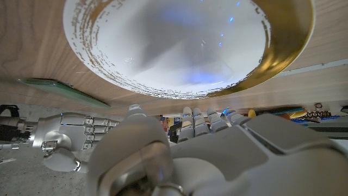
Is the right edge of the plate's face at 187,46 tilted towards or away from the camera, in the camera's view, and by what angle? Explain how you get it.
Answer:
Normal (right, down, forward): x=-0.04, y=0.96, z=-0.27
Result: 0 deg.
